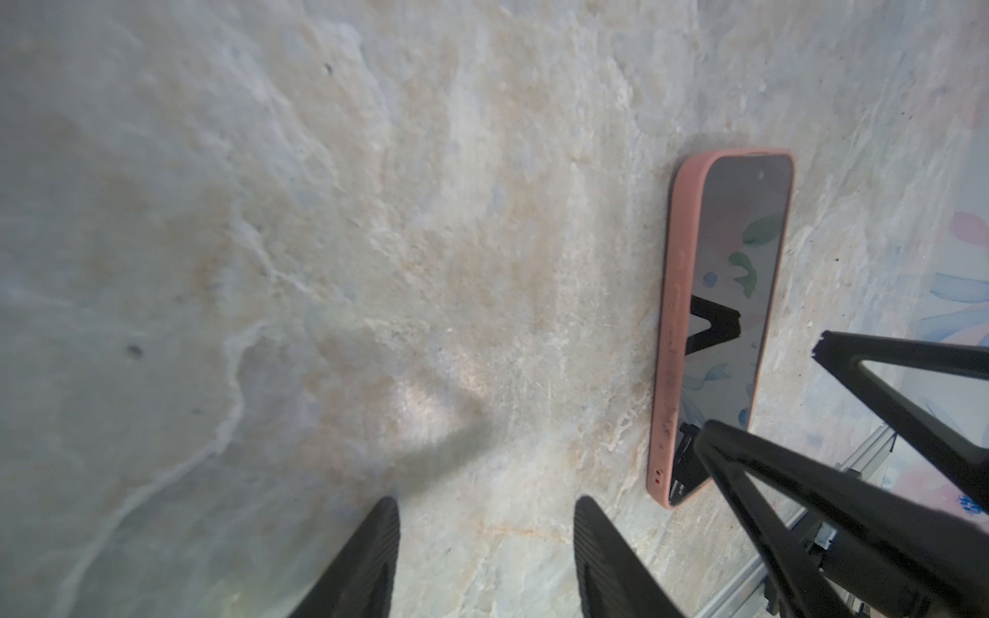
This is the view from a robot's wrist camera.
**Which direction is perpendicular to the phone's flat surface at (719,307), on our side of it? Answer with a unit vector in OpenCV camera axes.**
[0.49, 0.22, -0.84]

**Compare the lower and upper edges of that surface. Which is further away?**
Lower.

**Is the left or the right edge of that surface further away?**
Right.

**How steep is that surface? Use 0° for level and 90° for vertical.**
2°.

